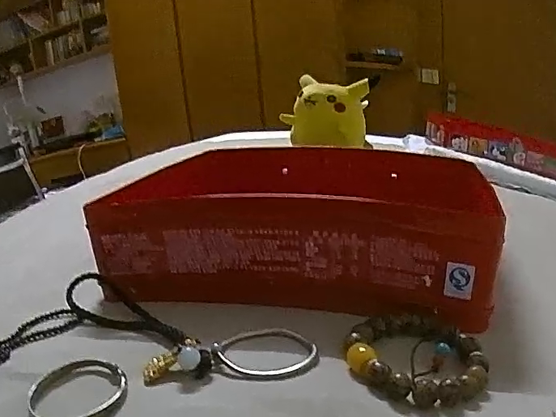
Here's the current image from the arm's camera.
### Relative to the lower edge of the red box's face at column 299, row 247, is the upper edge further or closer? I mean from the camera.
Closer.

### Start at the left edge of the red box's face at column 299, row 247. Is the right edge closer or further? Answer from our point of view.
Closer.

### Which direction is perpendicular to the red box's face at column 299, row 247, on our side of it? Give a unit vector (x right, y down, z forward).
[-0.26, 0.22, -0.94]

